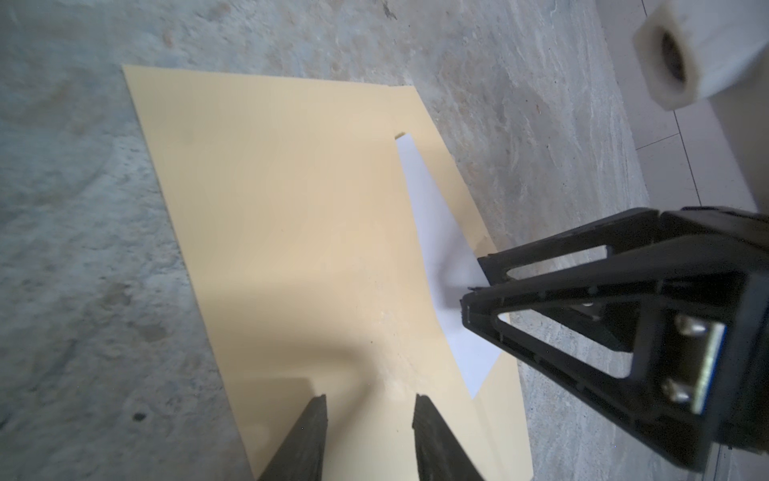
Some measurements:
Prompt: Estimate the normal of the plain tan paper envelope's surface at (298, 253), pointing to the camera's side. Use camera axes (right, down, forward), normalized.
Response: (0.57, -0.21, -0.80)

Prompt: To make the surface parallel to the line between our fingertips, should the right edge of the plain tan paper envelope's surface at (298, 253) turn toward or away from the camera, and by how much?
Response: turn it toward the camera by 31°

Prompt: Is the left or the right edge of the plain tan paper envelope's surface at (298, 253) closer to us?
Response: left

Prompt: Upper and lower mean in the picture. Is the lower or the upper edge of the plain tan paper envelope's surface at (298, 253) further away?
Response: upper

